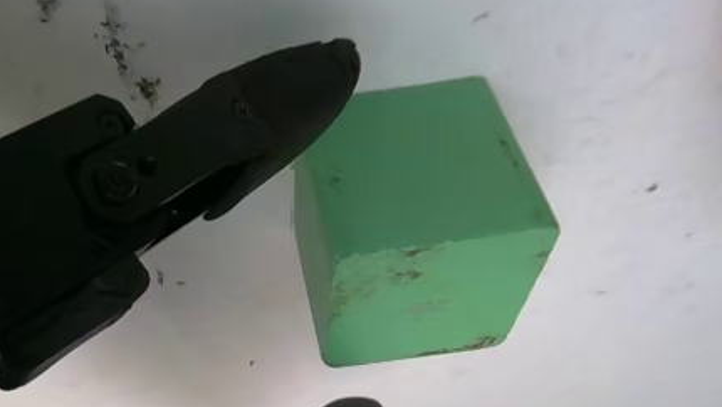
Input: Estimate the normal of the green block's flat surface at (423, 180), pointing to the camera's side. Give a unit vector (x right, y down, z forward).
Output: x=0.08, y=-0.67, z=-0.74
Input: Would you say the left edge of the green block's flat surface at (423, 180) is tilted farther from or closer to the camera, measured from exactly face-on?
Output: Closer.
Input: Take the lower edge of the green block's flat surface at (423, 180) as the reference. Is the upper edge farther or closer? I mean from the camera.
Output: Farther.
